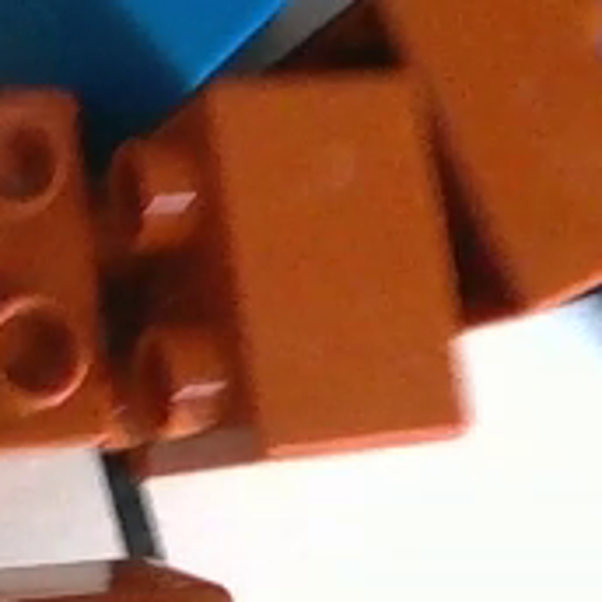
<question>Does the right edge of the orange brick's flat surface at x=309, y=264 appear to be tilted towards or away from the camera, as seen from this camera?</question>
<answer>away</answer>
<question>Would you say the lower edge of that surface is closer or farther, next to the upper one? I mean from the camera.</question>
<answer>closer</answer>
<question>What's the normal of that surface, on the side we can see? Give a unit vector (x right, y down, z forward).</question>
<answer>x=0.43, y=-0.17, z=-0.89</answer>
